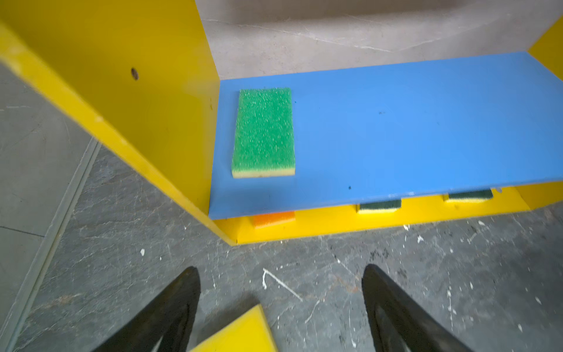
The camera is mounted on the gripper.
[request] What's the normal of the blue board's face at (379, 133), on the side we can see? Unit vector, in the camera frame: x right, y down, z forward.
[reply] [-0.03, -0.48, -0.88]
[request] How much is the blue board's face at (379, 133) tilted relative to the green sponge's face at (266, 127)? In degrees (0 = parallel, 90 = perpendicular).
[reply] 1 deg
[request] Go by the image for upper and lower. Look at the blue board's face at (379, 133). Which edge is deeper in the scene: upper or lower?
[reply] the upper edge
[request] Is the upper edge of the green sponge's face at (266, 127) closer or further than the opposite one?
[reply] further
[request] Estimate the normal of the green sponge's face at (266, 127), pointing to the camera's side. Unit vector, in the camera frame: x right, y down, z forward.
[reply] [-0.04, -0.46, -0.89]
